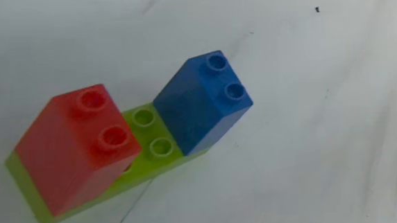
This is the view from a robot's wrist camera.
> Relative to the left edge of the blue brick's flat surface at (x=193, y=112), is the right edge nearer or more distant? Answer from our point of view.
nearer
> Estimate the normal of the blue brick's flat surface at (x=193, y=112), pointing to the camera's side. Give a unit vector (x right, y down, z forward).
(-0.79, 0.34, -0.51)
